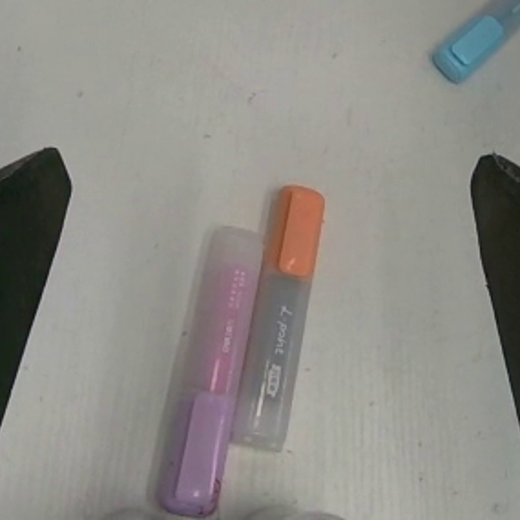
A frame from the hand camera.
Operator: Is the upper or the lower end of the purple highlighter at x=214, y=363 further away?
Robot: Upper
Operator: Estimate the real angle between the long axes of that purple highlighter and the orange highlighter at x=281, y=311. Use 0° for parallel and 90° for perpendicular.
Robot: 7°
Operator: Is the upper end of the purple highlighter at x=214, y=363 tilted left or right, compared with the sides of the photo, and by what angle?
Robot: 10° right
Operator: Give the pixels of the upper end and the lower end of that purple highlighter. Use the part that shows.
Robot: x=238, y=229 and x=186, y=516
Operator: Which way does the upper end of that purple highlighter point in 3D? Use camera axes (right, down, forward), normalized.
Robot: [0.15, -0.94, 0.32]
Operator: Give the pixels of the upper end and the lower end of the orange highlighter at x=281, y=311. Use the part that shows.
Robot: x=302, y=187 and x=257, y=447
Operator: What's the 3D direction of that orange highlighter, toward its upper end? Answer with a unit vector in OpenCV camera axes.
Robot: [0.18, -0.96, 0.20]
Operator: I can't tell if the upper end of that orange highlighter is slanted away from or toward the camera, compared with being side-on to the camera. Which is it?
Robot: Away
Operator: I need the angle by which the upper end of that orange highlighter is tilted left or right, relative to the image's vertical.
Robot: 10° right
